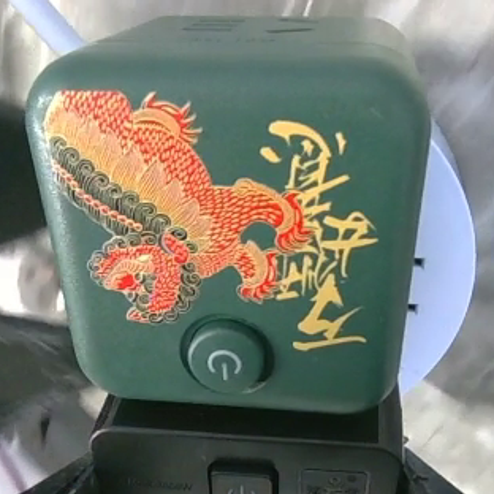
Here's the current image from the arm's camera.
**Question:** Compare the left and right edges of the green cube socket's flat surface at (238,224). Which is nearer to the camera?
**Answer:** Right.

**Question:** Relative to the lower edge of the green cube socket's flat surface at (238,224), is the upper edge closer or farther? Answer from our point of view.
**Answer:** Closer.

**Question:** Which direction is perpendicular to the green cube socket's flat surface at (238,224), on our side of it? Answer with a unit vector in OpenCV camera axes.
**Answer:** [-0.17, 0.37, -0.92]

